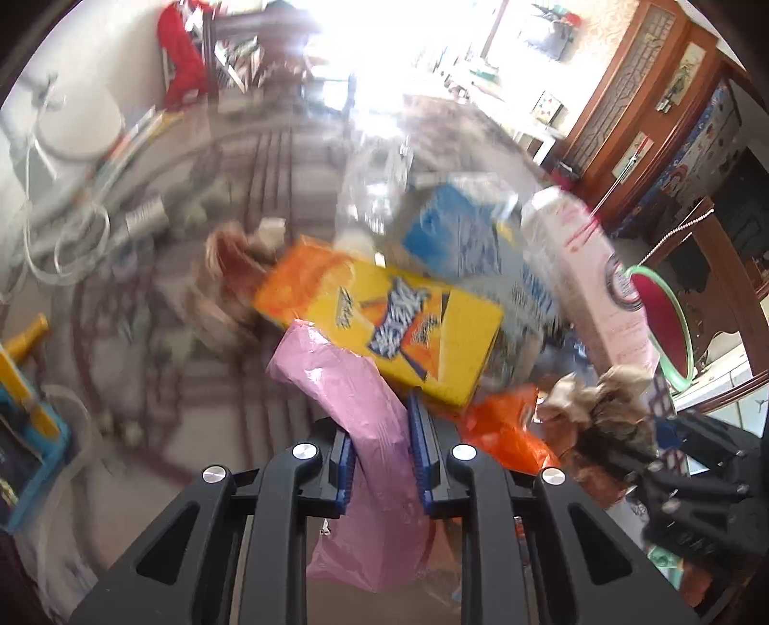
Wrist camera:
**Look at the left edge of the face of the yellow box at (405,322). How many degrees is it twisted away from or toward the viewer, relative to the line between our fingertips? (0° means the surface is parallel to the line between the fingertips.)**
7° away

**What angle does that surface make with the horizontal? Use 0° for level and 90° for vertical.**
18°

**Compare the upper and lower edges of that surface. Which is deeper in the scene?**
upper

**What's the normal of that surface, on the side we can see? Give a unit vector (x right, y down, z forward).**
x=-0.11, y=-0.43, z=-0.90

